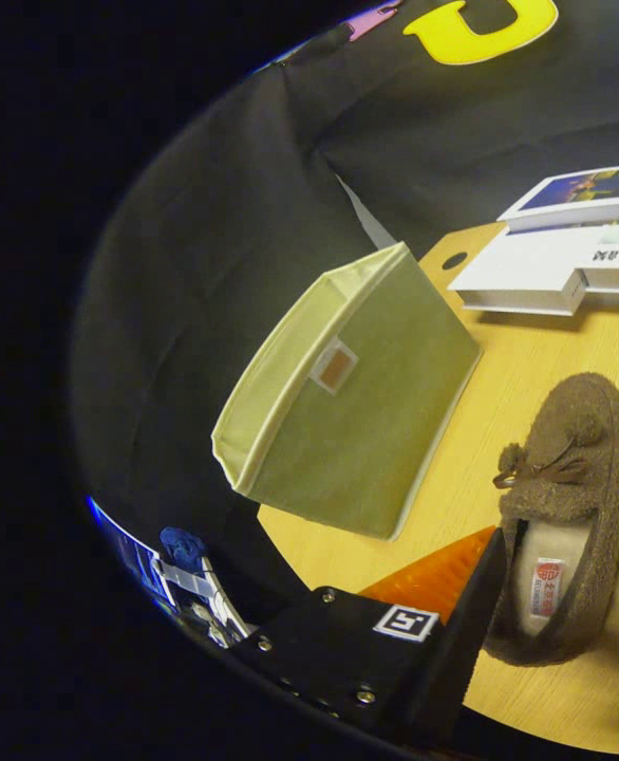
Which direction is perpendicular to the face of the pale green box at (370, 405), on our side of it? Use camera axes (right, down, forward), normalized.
x=0.39, y=0.06, z=-0.92
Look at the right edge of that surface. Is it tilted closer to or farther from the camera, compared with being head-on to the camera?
farther
